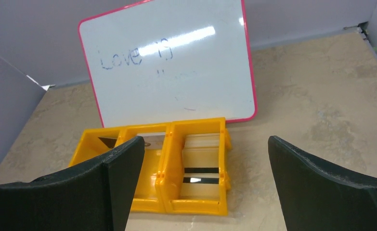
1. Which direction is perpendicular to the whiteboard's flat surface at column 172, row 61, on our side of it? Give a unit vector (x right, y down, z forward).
[-0.34, 0.21, -0.92]
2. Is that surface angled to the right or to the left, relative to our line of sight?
left
